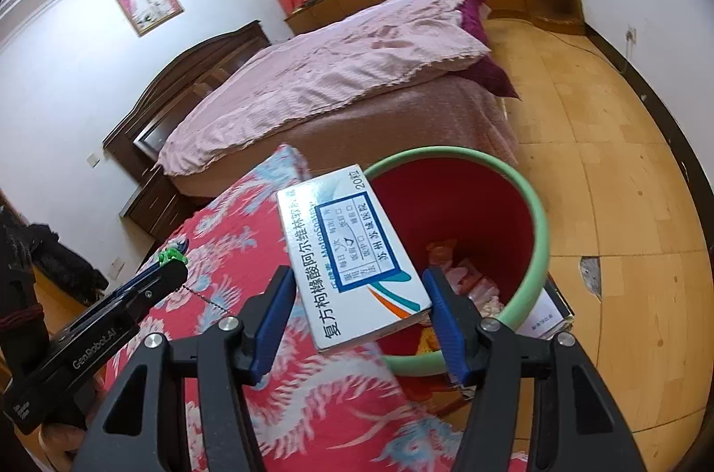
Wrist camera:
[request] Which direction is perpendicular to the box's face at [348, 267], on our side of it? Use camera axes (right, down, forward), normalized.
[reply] x=-0.13, y=-0.49, z=-0.86
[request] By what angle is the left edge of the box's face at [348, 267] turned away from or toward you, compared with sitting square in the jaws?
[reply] away by 8 deg
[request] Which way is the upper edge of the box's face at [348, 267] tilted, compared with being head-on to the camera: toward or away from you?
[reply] away
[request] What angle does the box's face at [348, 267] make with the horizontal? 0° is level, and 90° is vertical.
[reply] 21 deg
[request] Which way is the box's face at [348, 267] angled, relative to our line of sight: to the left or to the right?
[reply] left
